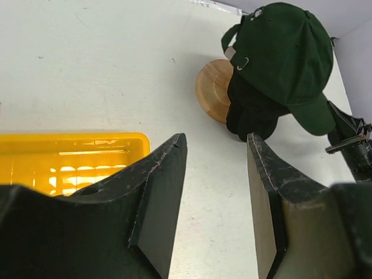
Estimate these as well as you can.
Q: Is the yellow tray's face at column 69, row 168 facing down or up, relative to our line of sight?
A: Up.
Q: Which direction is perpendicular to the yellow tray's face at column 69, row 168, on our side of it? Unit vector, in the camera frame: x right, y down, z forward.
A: (0.38, -0.23, -0.90)
